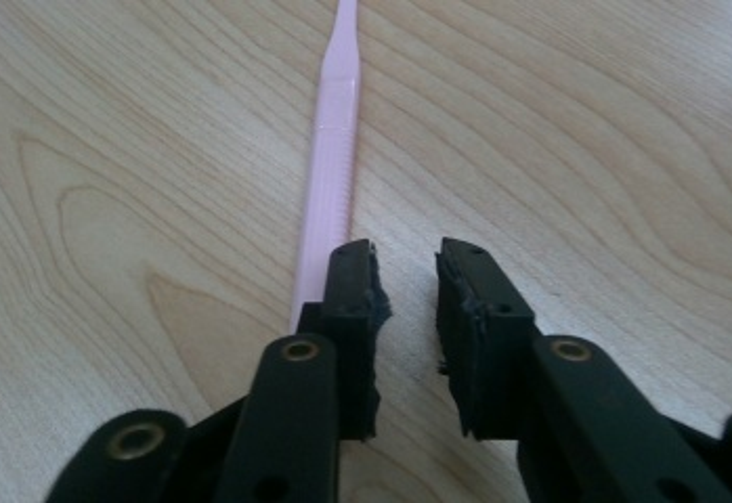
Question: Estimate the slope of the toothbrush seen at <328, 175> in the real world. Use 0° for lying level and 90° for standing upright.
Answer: 0 degrees

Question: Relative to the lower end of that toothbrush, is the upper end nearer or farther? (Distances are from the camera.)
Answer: farther

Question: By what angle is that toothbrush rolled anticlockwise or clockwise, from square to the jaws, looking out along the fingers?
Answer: 7 degrees clockwise

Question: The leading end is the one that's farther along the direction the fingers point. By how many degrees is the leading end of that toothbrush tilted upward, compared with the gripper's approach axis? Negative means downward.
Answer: 53

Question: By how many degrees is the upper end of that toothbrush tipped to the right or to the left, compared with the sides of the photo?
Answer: 8 degrees right

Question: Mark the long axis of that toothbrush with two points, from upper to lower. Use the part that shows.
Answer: <353, 0> and <305, 334>

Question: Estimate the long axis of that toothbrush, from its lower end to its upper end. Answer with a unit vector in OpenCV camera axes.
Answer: x=0.10, y=-0.94, z=0.33

